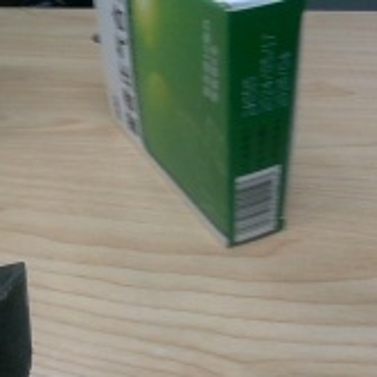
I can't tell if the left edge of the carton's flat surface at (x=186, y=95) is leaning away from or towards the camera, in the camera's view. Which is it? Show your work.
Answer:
Normal (right, down, forward): x=-0.89, y=0.27, z=-0.36
Result: Away from the camera
